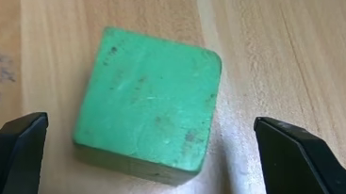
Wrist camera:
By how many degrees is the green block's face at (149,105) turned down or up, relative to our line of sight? Up by 20°
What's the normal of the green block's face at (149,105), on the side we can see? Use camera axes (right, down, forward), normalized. [0.09, -0.36, -0.93]
